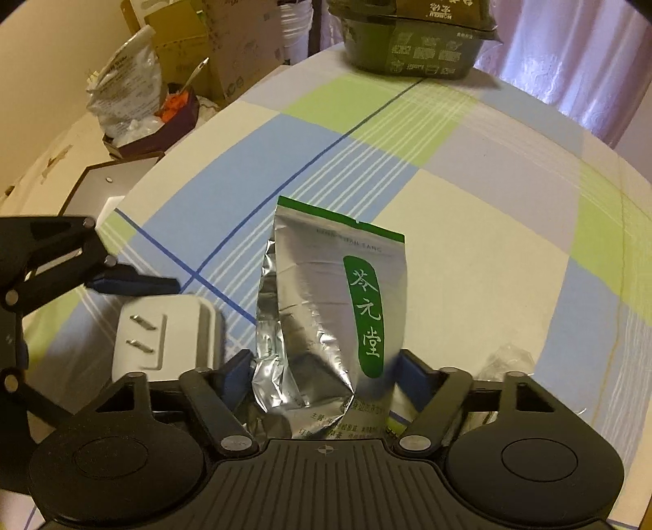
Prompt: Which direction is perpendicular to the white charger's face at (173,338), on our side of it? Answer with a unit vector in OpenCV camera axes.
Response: x=0.08, y=-0.49, z=-0.87

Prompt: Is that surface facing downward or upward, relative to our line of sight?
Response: Upward.

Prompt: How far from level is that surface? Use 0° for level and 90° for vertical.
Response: 6°.

